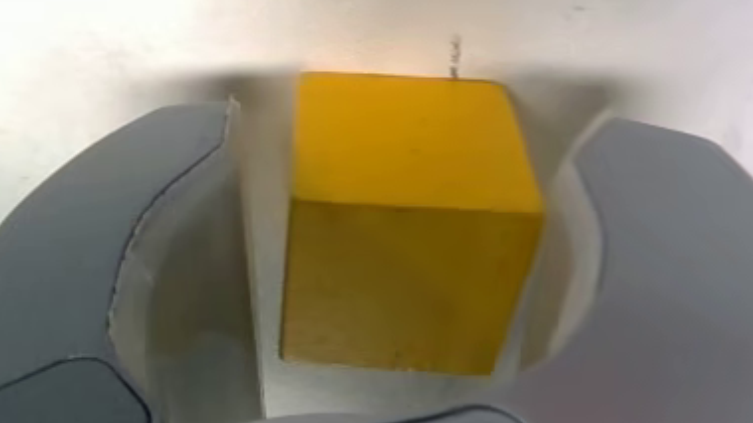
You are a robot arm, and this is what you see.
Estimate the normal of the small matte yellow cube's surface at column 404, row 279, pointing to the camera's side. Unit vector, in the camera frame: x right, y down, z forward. x=0.01, y=0.56, z=-0.83
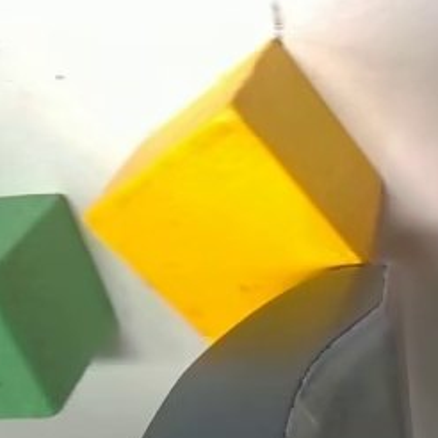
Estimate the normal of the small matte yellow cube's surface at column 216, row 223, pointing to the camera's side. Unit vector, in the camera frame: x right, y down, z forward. x=-0.26, y=0.46, z=-0.85
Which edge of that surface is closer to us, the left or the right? the right edge
